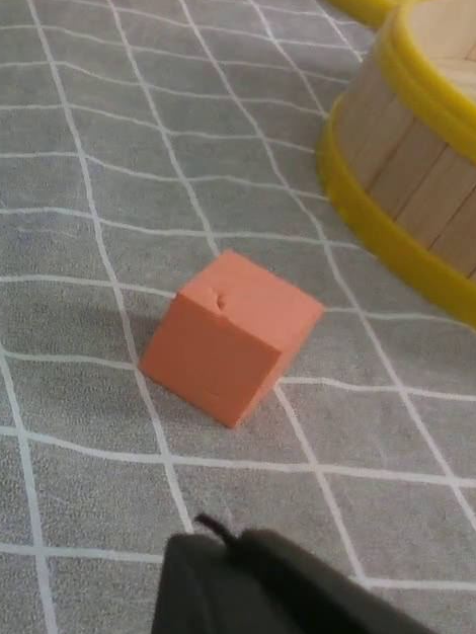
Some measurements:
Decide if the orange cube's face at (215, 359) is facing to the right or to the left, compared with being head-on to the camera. left
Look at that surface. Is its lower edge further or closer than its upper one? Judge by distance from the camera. further
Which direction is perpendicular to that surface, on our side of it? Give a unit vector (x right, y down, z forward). x=-0.36, y=0.37, z=-0.86
